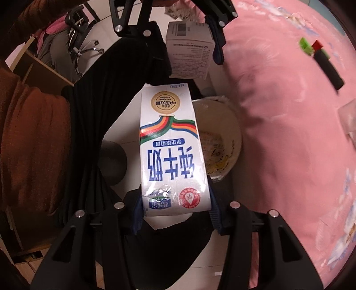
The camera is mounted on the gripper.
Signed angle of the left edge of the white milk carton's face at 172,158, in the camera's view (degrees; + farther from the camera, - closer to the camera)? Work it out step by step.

Normal (right, down, forward): (0.04, -0.40, -0.91)
Result: 0

